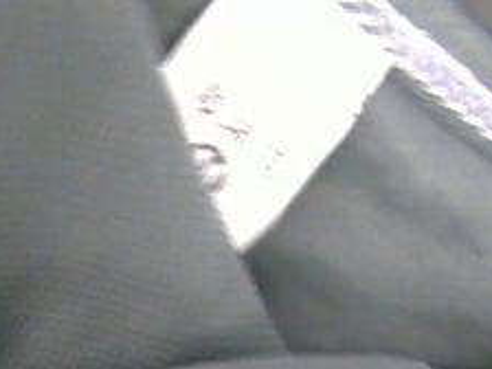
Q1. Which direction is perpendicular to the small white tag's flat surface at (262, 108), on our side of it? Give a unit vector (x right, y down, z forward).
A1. [0.11, 0.07, -0.99]

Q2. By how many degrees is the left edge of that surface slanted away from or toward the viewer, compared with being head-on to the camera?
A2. toward by 7°

